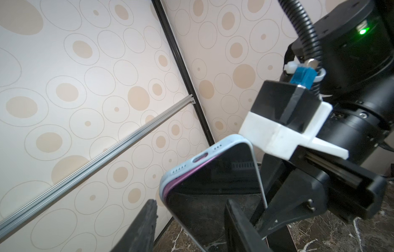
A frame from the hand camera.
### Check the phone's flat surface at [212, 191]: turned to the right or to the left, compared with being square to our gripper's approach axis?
to the right

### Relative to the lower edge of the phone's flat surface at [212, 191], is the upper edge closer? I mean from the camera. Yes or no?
yes

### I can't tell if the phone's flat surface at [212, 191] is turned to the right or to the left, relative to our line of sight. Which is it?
to the right

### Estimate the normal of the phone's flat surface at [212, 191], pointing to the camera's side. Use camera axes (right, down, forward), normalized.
x=0.33, y=0.36, z=-0.87

